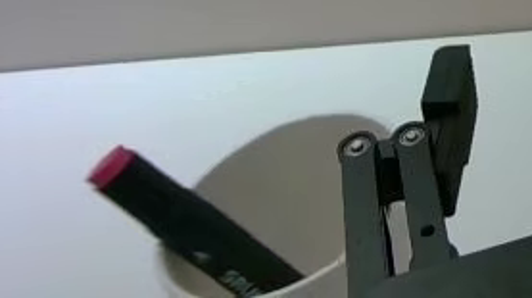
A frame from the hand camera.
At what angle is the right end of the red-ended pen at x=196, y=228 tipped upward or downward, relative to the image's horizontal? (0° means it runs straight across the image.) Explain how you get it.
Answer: Ends: right x=291, y=290; left x=98, y=164
Result: Downward by 33 degrees
